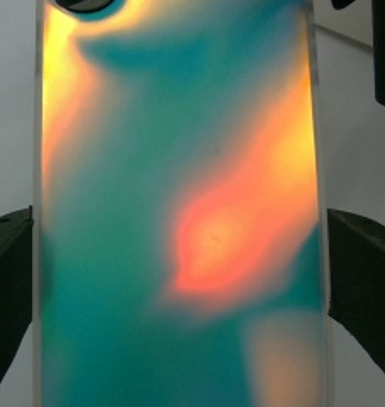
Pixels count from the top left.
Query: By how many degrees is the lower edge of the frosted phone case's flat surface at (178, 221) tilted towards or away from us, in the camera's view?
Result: 0 deg
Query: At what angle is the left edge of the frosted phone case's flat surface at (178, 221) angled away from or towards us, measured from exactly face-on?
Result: 6 deg towards
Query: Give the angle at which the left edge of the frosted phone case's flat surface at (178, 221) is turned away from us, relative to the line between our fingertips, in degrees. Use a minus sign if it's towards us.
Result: -1
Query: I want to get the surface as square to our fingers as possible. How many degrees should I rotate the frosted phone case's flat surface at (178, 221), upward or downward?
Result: turn it 21 deg down
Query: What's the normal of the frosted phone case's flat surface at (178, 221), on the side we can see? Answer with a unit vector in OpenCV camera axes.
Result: x=0.14, y=-0.05, z=-0.99
